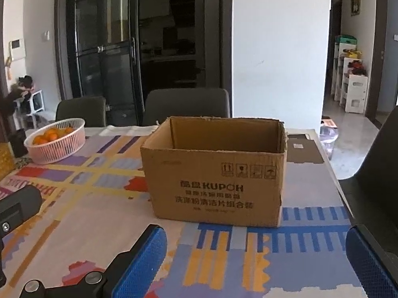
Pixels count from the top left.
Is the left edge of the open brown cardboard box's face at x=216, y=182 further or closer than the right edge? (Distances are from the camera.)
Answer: further
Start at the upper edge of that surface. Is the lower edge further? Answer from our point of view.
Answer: yes
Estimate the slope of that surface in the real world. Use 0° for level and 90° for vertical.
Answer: 89°
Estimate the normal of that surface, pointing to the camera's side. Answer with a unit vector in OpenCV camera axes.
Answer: [-0.26, 0.46, -0.85]
